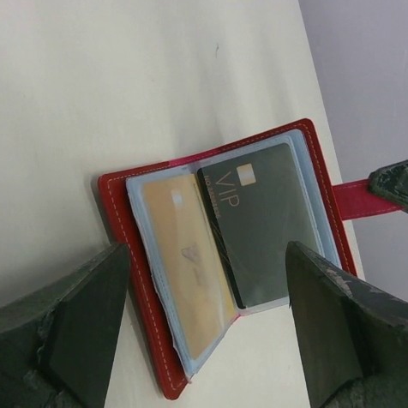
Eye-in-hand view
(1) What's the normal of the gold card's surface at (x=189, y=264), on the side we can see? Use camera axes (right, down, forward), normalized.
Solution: (0.81, -0.21, -0.55)
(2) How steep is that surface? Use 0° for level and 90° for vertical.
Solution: 2 degrees
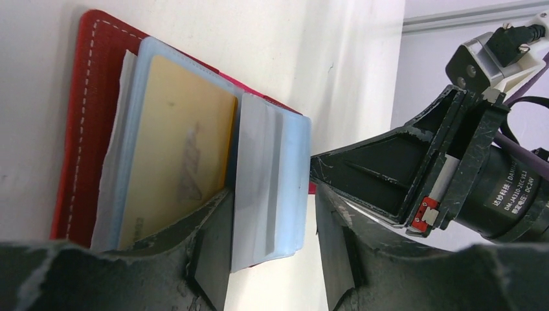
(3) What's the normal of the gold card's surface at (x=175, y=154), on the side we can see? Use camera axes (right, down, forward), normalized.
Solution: (0.87, 0.08, -0.49)
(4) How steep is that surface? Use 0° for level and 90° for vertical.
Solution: 2 degrees
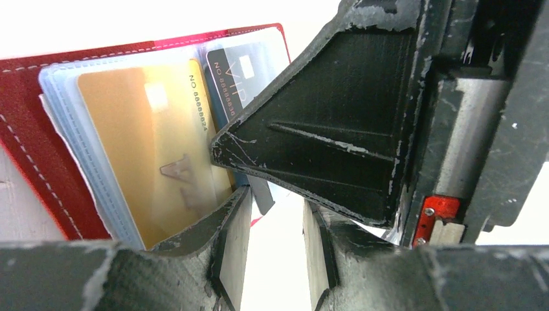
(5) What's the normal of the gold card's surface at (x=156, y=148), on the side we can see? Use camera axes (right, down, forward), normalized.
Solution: (0.85, -0.03, -0.52)
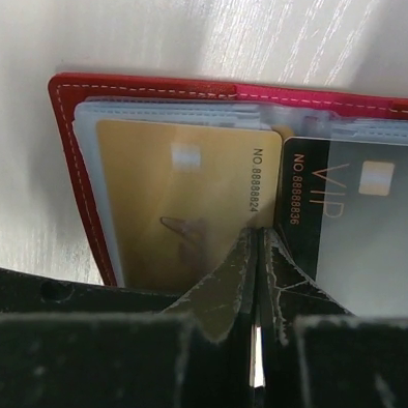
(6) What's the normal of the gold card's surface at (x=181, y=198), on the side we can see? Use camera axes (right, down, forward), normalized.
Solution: (-0.23, 0.60, -0.76)
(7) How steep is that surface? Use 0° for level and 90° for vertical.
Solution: 3 degrees
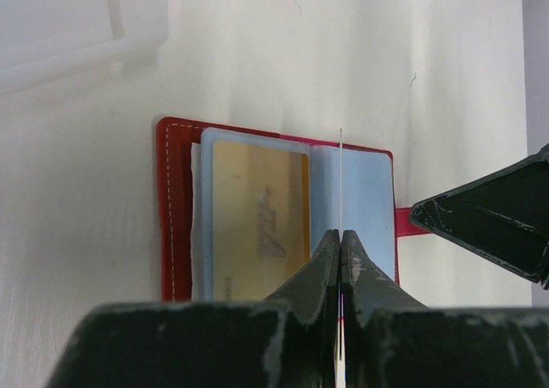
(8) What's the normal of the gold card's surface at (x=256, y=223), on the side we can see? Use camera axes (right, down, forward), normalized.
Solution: (0.60, -0.05, -0.80)
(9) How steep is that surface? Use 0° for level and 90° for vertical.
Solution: 1 degree
